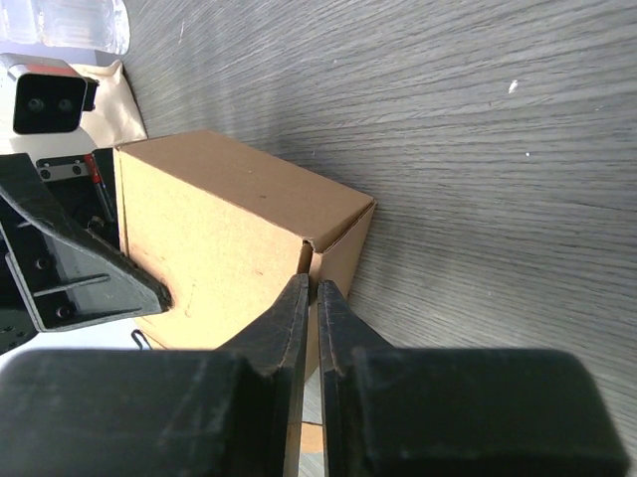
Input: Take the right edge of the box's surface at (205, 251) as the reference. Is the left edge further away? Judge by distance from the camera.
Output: Yes.
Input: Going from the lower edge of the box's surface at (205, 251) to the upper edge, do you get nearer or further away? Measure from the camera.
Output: Nearer.
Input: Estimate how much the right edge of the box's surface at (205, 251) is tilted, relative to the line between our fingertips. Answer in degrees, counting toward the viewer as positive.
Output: 30
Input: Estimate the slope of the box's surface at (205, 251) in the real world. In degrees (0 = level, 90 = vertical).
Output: 23°.
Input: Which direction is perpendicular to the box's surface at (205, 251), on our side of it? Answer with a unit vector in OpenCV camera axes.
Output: [-0.50, 0.37, -0.78]
